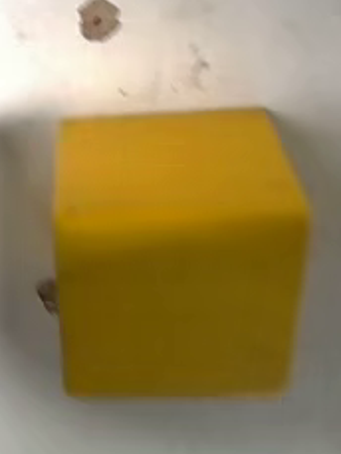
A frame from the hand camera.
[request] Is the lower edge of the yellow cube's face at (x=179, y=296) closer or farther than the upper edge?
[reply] Farther.
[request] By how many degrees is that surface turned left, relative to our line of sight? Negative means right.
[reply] -7
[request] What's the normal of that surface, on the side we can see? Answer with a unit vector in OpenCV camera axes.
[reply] x=0.10, y=0.50, z=-0.86
